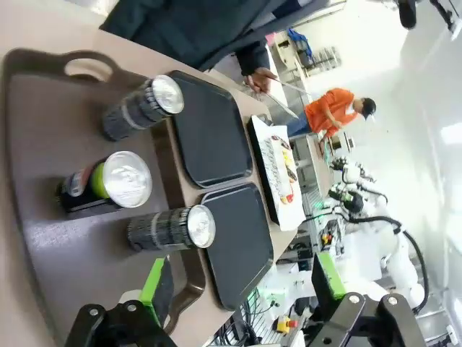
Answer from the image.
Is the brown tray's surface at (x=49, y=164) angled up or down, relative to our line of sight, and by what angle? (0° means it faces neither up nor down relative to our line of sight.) 16° up.
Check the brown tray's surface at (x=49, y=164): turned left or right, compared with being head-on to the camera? Right.
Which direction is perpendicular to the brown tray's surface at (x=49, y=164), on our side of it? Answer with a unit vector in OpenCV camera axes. [0.86, -0.23, -0.46]
